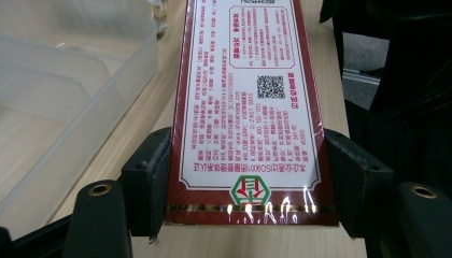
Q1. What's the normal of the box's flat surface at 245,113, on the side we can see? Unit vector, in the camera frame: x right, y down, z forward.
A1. x=0.01, y=-0.40, z=-0.92

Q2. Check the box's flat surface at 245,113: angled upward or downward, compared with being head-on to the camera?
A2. Upward.

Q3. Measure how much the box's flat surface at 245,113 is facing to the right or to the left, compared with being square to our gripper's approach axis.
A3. 0 degrees.

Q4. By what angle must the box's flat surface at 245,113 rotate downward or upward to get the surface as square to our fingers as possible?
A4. Turn it 41 degrees downward.

